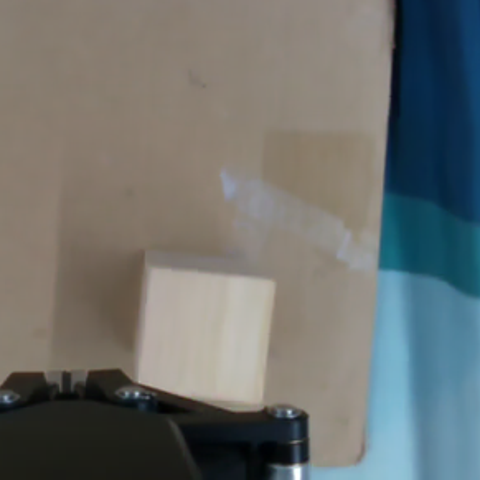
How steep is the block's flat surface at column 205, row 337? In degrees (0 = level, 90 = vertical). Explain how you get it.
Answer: Normal (right, down, forward): [0.18, 0.10, -0.98]
Up: [0.17, 0.12, -0.98]
Result: 1 deg
